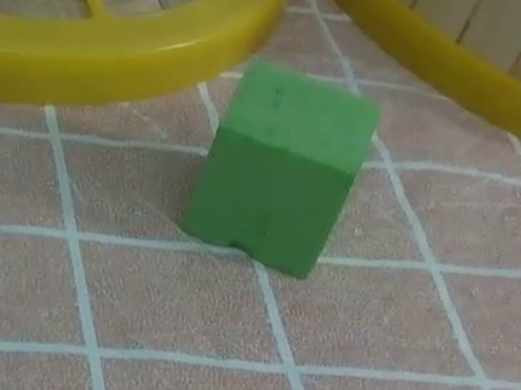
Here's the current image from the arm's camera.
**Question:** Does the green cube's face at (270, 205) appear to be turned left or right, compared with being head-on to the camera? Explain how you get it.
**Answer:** Normal (right, down, forward): (-0.19, 0.52, -0.83)
Result: Left

